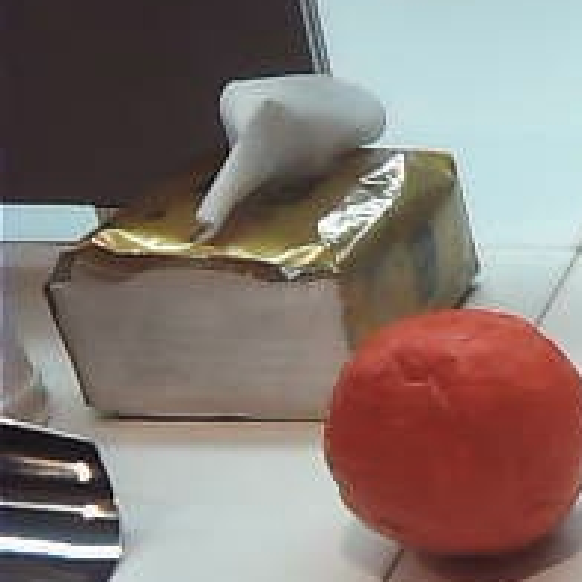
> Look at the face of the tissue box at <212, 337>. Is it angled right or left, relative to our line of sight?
left
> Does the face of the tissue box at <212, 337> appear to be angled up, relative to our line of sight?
no
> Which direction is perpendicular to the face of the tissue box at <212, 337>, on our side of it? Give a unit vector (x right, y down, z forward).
[-0.38, 0.38, -0.84]
